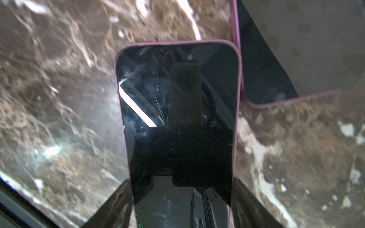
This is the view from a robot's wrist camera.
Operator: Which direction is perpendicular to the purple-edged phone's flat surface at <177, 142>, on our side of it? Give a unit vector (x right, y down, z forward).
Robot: [-0.02, 0.17, -0.98]
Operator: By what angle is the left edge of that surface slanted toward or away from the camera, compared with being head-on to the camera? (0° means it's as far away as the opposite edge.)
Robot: 3 deg away from the camera.
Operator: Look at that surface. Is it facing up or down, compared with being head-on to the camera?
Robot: Down.
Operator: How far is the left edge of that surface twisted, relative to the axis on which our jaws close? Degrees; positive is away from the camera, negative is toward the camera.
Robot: 2
